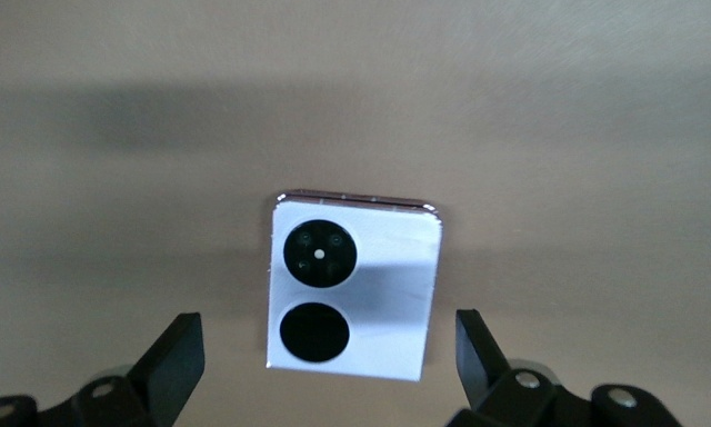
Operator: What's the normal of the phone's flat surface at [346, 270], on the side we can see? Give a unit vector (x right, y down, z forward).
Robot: (-0.09, 0.29, -0.95)
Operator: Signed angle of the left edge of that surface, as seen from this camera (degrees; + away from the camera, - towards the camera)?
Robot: 7
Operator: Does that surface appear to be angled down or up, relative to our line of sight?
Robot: Down
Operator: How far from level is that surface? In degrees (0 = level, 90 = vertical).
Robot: 2 degrees
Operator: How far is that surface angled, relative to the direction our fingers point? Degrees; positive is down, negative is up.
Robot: 3
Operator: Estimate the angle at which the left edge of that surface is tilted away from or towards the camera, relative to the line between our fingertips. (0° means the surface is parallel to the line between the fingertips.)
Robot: 5 degrees away
